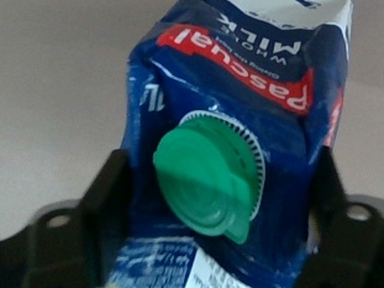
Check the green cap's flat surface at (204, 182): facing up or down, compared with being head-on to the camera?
down
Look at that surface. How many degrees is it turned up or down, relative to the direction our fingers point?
2 deg down
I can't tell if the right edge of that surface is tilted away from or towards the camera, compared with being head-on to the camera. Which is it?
towards the camera
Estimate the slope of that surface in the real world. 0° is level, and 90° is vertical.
16 deg
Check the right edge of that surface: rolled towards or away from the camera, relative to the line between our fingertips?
towards the camera
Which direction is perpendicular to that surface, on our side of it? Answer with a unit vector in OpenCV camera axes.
[-0.52, 0.39, -0.76]
